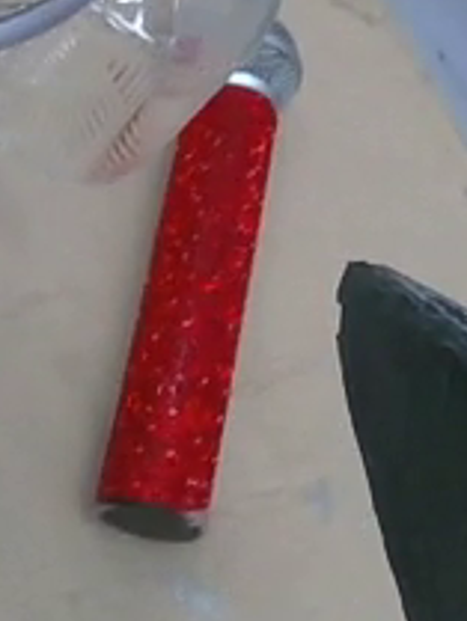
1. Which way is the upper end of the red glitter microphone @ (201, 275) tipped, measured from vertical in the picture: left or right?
right
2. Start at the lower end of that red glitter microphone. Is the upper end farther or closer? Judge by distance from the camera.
farther
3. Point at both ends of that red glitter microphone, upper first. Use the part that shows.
(257, 20) and (143, 536)
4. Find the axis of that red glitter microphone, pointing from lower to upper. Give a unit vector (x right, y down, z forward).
x=0.18, y=-0.87, z=0.45
